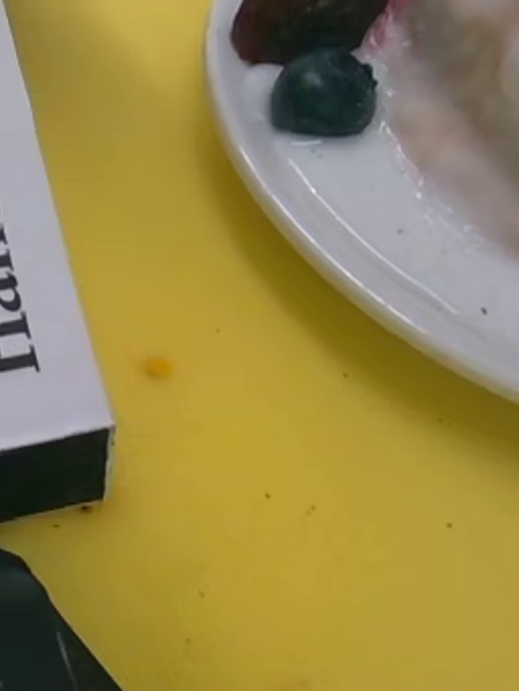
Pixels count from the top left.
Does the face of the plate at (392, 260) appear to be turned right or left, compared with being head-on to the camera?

right

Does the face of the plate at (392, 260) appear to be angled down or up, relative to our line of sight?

up

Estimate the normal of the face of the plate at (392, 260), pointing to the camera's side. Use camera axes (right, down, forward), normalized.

x=0.24, y=-0.47, z=-0.85

